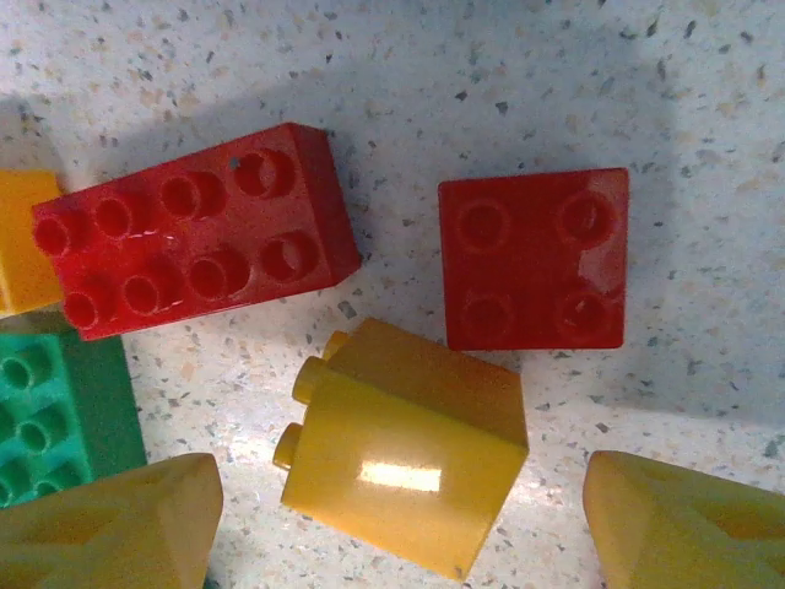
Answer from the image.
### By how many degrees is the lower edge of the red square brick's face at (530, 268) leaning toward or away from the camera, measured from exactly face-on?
10 degrees away.

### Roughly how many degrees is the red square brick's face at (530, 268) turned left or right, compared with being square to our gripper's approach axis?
15 degrees left.

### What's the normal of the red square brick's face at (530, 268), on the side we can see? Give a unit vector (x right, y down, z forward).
x=-0.26, y=0.23, z=-0.94

